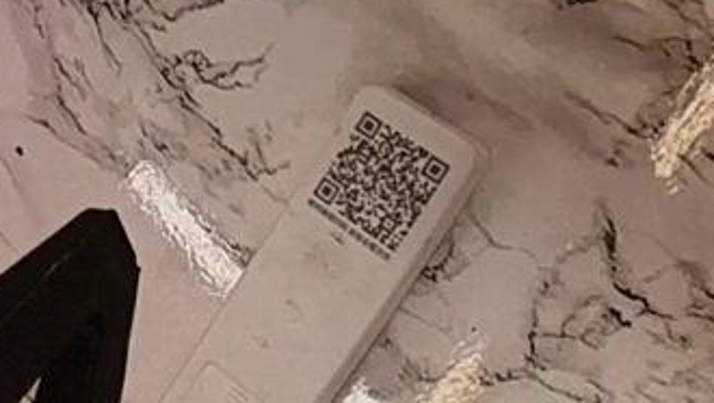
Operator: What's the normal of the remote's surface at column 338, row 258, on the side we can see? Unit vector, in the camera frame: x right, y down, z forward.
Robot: x=-0.34, y=0.05, z=-0.94
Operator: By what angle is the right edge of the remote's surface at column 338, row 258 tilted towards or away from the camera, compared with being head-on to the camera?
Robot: towards the camera by 21°
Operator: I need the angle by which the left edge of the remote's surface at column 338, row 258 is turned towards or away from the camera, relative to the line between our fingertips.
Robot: away from the camera by 14°
